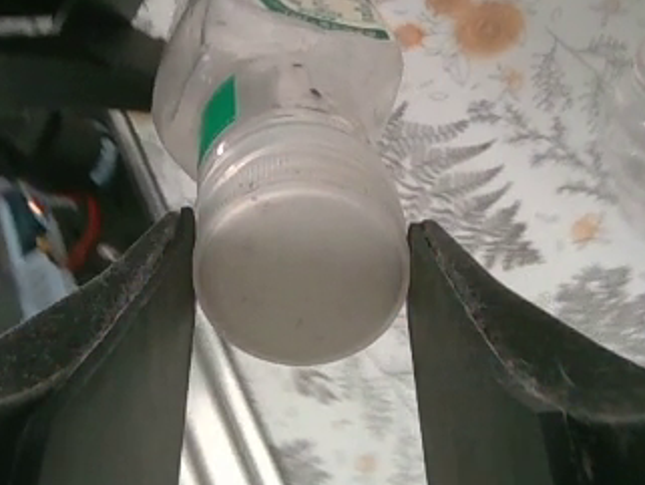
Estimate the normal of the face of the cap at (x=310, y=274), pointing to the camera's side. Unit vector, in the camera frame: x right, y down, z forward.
x=0.02, y=0.54, z=-0.84

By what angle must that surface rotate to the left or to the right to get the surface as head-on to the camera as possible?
0°

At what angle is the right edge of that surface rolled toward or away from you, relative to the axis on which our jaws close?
away from me by 1°

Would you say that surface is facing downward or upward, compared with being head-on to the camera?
downward

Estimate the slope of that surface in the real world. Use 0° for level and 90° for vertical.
57°

